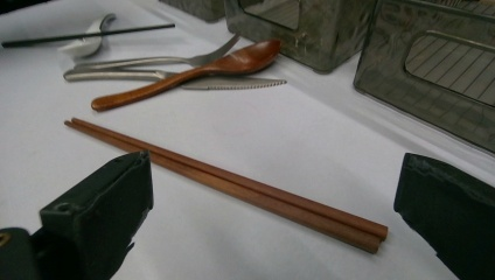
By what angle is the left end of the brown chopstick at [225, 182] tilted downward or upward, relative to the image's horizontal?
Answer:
22° up
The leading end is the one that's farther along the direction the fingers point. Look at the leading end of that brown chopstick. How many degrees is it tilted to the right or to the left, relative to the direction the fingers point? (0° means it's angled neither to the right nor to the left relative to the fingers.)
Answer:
63° left
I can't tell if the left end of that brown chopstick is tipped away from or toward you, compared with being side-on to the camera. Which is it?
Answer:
away
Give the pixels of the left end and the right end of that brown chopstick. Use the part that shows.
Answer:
[67, 118] and [380, 244]
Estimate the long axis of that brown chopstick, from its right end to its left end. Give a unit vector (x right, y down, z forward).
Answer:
(-0.89, -0.28, 0.37)
